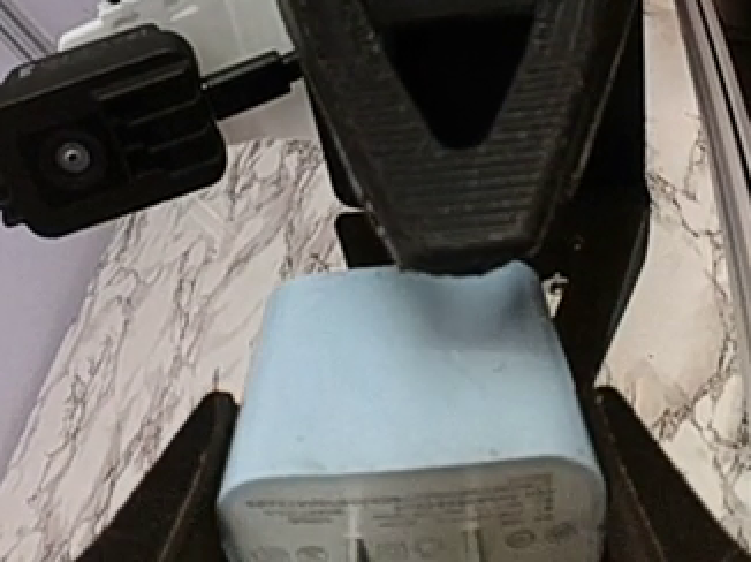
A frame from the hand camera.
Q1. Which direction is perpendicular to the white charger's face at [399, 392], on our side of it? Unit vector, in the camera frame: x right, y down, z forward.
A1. [-0.11, -0.84, -0.53]

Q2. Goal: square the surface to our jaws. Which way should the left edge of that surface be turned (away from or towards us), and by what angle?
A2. turn it towards us by 4°

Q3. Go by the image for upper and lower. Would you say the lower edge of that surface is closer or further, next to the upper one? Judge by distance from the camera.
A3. closer

